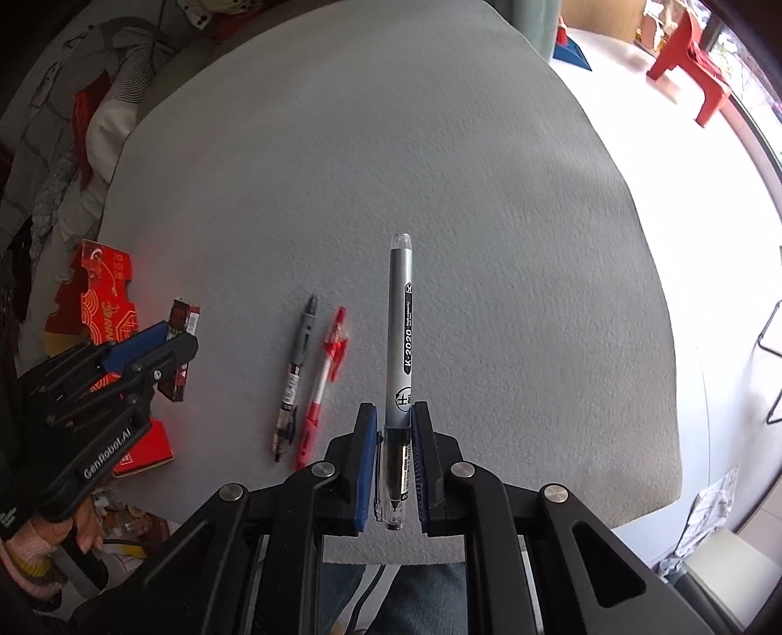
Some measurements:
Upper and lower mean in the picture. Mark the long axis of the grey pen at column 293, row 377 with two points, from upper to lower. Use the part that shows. column 312, row 293 and column 279, row 462
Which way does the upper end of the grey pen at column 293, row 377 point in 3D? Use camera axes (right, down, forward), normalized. [0.24, -0.97, 0.02]
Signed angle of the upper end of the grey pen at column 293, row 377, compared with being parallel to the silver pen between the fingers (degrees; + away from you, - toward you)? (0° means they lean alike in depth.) -9
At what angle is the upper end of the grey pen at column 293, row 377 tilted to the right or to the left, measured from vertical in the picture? to the right by 11°
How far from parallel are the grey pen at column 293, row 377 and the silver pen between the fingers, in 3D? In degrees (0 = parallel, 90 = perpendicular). 14°
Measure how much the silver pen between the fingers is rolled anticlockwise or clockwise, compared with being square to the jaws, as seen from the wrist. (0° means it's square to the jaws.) clockwise by 2°
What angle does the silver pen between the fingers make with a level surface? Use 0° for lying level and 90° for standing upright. 0°
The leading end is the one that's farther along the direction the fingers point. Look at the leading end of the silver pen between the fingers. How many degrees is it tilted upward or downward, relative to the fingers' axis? upward by 71°
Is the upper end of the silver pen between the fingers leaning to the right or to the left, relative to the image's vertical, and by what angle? to the right by 2°
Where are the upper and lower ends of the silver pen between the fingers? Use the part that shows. column 402, row 233 and column 393, row 529
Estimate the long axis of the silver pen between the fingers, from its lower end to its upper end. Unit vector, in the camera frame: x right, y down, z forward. [0.03, -0.99, 0.12]
